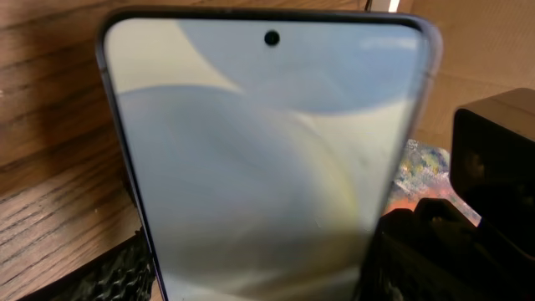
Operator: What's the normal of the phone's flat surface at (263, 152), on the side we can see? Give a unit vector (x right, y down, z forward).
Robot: x=0.04, y=0.44, z=-0.90
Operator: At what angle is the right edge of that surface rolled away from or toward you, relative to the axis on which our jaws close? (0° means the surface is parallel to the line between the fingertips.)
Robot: 3 degrees away
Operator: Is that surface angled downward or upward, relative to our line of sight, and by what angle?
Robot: 26 degrees down
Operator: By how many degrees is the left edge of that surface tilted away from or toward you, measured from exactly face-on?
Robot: 2 degrees toward
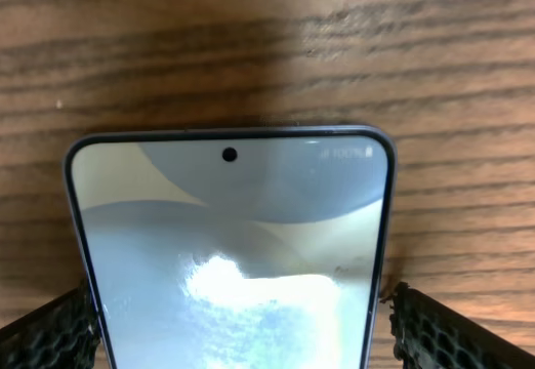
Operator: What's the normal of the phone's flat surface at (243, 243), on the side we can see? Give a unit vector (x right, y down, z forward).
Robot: x=0.05, y=0.33, z=-0.94
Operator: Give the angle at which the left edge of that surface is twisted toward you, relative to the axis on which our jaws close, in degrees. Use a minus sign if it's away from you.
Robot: 0
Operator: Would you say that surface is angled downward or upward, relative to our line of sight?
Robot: down
